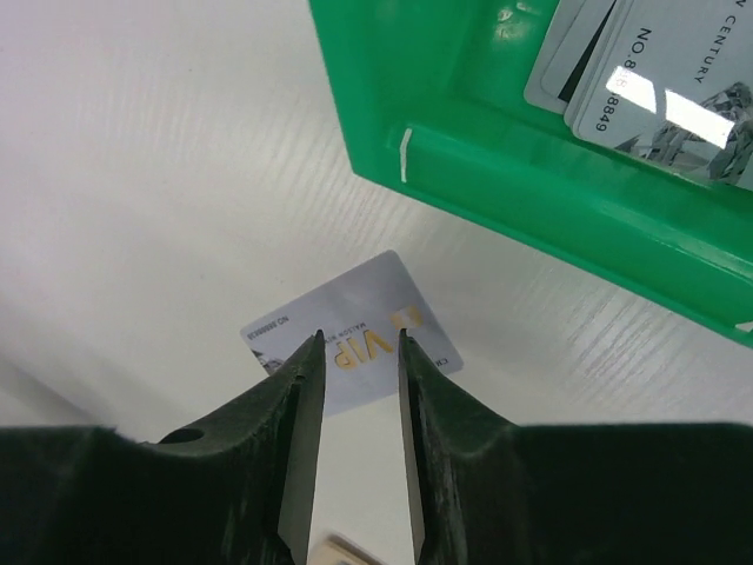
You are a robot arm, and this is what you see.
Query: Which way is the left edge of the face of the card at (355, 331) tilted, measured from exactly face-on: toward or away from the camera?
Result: Away.
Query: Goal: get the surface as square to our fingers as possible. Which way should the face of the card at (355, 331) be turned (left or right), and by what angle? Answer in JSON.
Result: {"turn": "right", "degrees": 21}
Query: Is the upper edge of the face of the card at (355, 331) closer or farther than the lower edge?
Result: Closer.
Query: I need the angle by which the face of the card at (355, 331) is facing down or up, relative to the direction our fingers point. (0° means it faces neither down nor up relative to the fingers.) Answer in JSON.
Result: {"direction": "up", "degrees": 25}
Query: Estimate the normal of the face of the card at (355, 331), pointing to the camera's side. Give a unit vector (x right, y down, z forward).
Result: x=-0.33, y=0.39, z=-0.86
